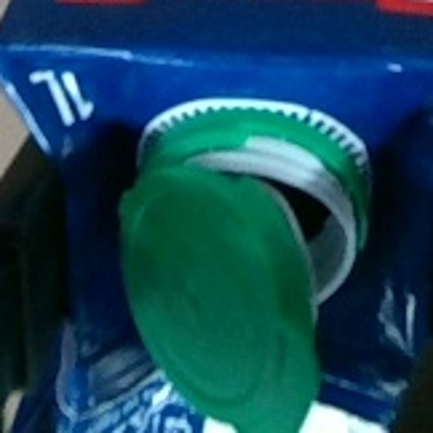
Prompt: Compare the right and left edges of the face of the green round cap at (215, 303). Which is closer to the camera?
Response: The right edge.

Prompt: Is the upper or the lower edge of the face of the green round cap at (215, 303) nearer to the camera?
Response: The upper edge.

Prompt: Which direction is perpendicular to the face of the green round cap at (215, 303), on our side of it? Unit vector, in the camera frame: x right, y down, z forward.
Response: x=-0.53, y=0.38, z=-0.76

